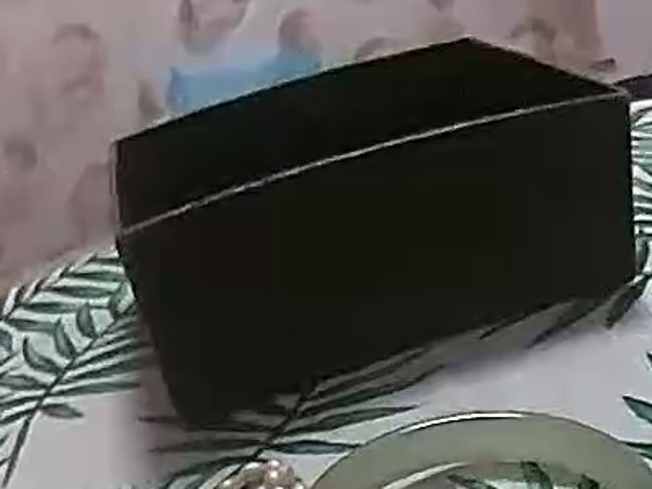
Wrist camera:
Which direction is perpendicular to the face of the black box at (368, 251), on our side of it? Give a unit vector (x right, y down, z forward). [0.22, 0.31, -0.92]
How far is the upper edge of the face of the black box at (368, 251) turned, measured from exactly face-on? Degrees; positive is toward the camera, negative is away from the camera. 20
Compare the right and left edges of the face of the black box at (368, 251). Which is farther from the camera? the right edge
